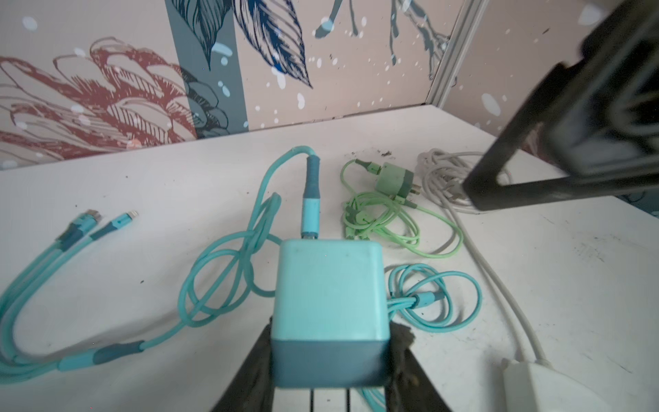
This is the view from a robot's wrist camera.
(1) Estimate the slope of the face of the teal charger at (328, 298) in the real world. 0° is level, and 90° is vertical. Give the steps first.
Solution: Normal (right, down, forward): (0.06, -0.37, -0.93)
Up: (0.16, -0.73, -0.66)
Result: 26°
